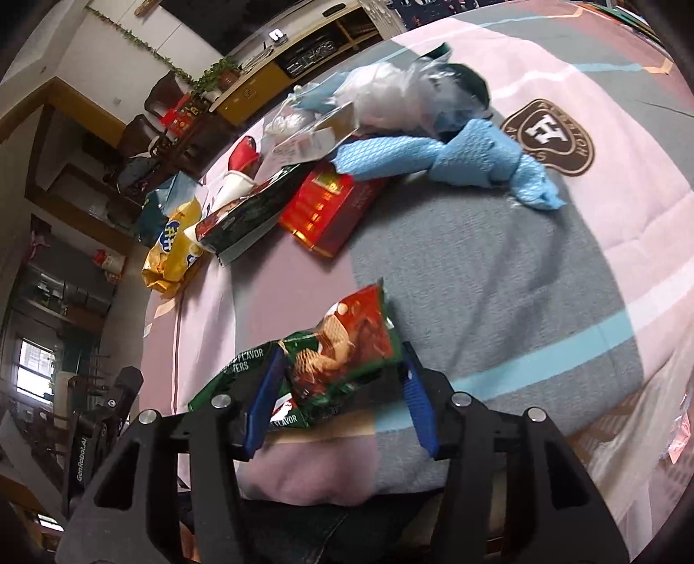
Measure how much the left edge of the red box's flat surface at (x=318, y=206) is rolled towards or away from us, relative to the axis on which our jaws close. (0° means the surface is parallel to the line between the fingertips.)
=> 36 deg away from us
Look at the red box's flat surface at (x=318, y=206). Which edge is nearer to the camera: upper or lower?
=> The lower edge
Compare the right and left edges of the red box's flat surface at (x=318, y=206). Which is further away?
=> The left edge
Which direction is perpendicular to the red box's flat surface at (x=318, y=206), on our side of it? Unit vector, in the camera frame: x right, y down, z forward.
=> [-0.57, -0.24, -0.79]
